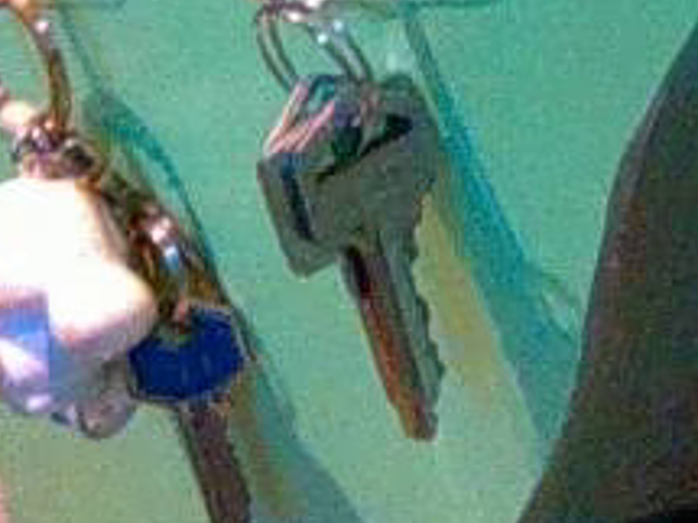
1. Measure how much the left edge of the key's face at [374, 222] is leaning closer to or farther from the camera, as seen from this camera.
37° closer.
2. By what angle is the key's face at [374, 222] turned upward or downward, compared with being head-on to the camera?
19° down.
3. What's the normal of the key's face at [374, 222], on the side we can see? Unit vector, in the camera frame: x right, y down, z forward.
[0.57, 0.29, -0.77]
